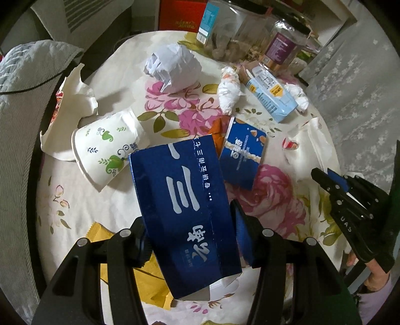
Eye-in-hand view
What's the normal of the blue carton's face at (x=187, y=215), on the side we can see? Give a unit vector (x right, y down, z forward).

x=0.25, y=-0.16, z=-0.95

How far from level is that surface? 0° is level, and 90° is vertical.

9°

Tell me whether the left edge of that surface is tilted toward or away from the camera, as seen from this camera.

toward the camera

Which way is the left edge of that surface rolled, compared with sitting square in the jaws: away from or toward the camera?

toward the camera

